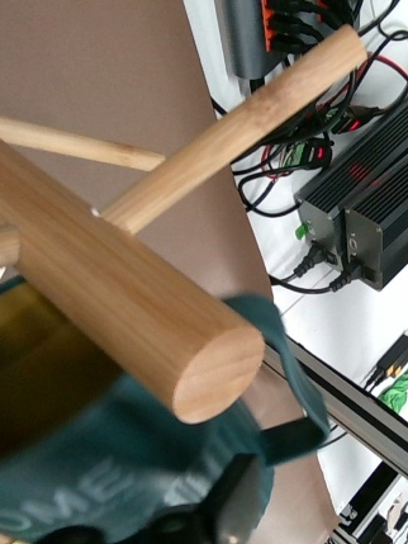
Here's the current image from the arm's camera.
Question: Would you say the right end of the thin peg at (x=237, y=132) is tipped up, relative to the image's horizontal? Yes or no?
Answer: Yes.

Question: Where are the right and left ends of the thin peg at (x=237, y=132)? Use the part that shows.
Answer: (x=361, y=41) and (x=111, y=226)

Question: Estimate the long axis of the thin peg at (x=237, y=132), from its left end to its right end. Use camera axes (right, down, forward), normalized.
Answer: [0.76, -0.62, -0.19]

